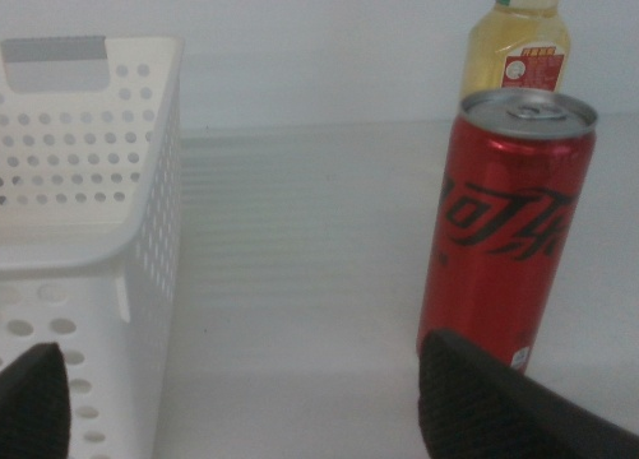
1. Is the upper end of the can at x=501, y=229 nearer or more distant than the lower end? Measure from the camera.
Nearer
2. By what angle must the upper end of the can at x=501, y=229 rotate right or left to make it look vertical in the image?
Turn it left by 12 degrees
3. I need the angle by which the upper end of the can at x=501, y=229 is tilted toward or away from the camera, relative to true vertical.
Toward by 1 degree
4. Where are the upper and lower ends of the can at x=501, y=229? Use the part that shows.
x=530, y=89 and x=474, y=364
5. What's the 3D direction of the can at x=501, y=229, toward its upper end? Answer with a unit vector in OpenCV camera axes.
x=0.01, y=-0.85, z=-0.53
